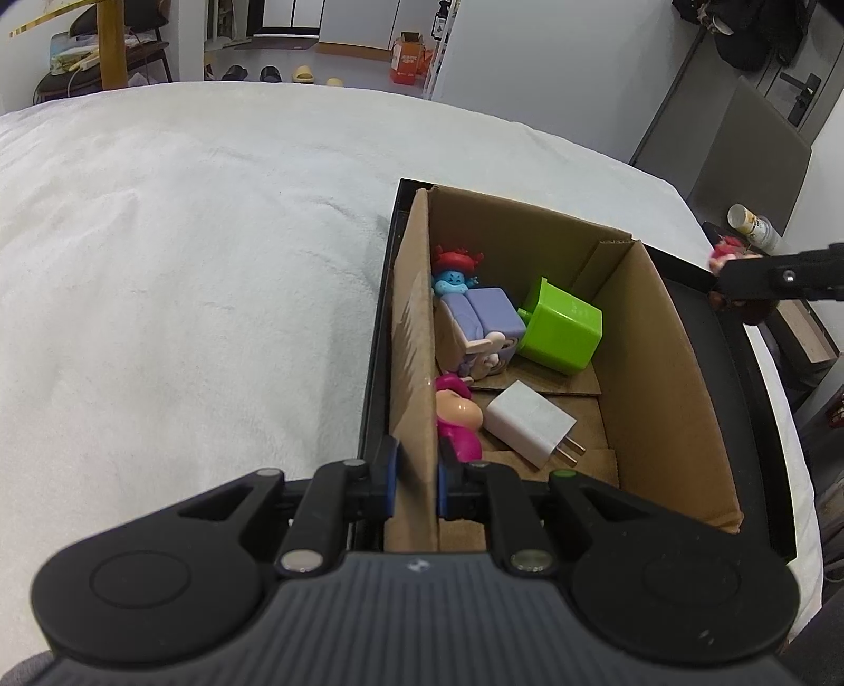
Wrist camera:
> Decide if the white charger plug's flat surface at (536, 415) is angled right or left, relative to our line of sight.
right
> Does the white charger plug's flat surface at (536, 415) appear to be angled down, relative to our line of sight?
no
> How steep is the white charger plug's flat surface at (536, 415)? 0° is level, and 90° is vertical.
4 degrees
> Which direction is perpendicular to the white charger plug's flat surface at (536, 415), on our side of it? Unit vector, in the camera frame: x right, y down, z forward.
(0.15, -0.59, -0.79)
